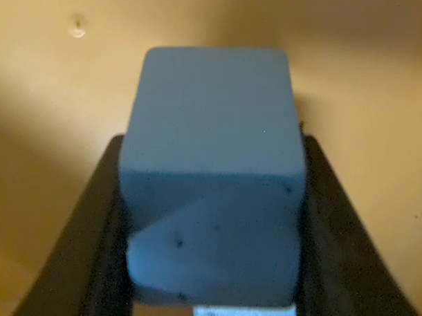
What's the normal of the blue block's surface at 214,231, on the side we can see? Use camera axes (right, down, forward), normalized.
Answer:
x=0.00, y=0.58, z=-0.81
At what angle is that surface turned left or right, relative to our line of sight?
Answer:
0°
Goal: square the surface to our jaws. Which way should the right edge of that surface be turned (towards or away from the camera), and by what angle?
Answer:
0°
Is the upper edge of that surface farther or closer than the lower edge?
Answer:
Closer
